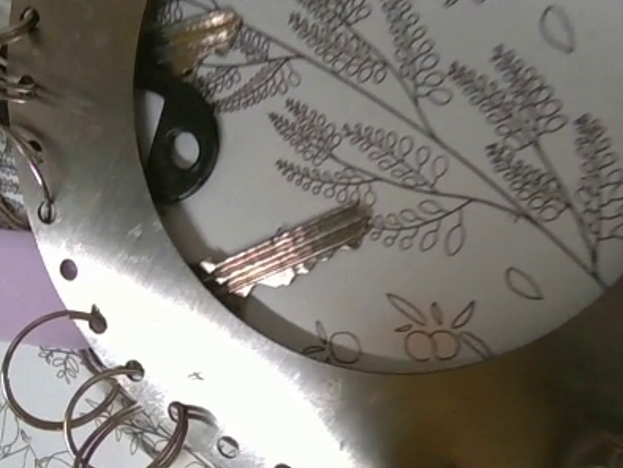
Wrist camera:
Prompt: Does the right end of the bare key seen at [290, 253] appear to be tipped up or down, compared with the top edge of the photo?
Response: Up.

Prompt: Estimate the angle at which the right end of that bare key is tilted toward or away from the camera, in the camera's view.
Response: 16 degrees toward the camera.

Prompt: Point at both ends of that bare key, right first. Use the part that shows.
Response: [372, 215] and [209, 291]

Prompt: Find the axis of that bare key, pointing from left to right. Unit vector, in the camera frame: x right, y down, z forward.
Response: (0.88, -0.41, -0.23)

